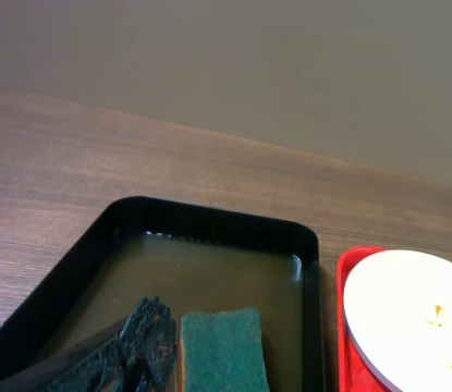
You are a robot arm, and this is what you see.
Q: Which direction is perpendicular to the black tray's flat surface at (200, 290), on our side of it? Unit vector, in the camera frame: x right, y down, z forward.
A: (0.10, -0.84, -0.54)
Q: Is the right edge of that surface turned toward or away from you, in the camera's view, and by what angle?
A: Away from me by 3°
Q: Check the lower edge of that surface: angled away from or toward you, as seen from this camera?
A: Toward me
